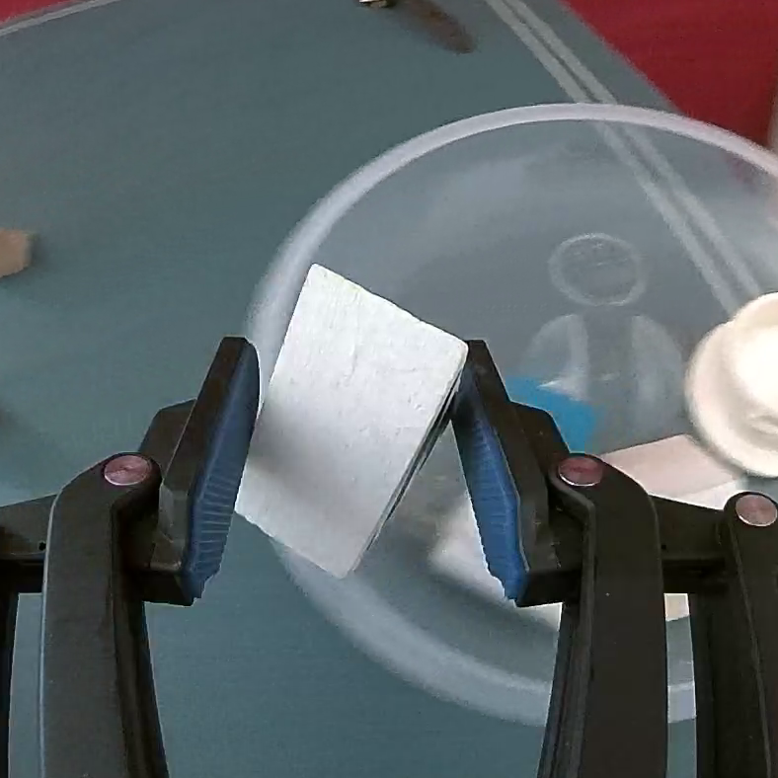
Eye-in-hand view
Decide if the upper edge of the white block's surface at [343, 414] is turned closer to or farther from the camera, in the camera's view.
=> closer to the camera
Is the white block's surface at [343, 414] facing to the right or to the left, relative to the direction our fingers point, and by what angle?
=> to the left by 31°
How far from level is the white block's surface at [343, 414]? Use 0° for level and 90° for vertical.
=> 46°
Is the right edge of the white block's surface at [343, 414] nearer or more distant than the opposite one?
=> nearer
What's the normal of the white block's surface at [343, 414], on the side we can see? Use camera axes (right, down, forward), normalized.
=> [-0.43, 0.19, -0.88]
